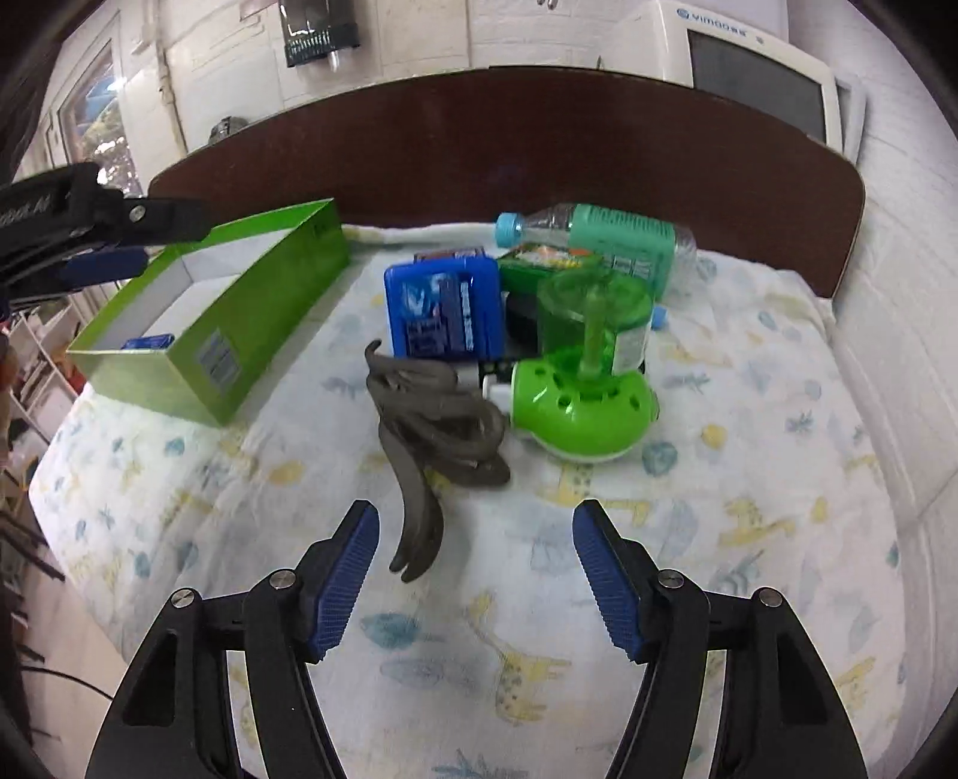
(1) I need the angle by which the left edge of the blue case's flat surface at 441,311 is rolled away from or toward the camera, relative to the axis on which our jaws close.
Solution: 1° away
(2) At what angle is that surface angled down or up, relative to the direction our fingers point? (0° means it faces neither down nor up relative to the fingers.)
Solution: 6° down
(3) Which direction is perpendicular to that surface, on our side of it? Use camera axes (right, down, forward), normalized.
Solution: (-0.02, 0.30, -0.95)
